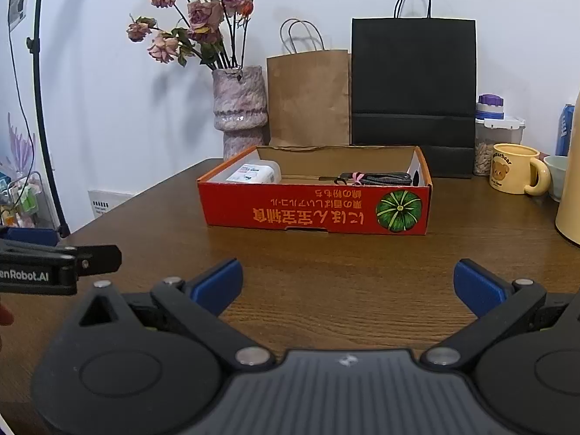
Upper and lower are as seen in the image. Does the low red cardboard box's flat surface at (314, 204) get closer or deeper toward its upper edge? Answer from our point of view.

closer

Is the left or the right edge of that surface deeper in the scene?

the left edge

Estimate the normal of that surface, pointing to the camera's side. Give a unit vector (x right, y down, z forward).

x=-0.28, y=0.47, z=-0.84

